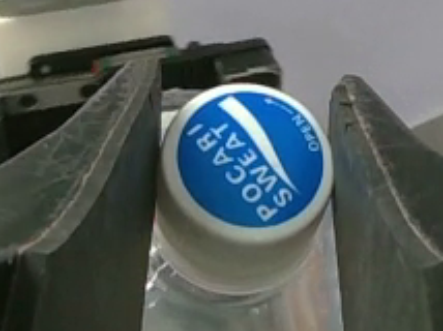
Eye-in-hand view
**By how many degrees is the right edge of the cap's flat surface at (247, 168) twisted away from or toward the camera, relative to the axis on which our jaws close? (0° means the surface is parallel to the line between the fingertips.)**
away by 6 deg

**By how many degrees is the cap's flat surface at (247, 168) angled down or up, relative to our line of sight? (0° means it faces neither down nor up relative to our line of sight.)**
up by 10 deg

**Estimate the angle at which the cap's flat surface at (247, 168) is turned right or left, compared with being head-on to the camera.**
right by 6 deg

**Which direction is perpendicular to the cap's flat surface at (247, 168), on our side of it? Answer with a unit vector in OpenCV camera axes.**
[0.07, -0.18, -0.98]

